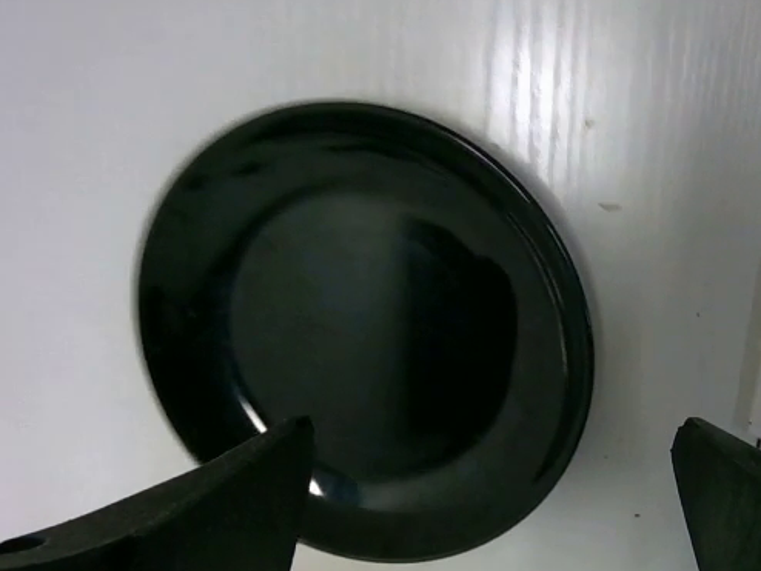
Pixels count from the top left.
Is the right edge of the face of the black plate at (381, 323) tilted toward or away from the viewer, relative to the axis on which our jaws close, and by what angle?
11° toward the viewer
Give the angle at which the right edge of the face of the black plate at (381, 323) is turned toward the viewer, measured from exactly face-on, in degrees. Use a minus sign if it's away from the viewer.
23
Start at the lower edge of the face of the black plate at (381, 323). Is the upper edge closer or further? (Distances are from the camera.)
closer
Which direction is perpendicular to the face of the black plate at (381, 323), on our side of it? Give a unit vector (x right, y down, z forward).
[-0.37, 0.24, -0.90]
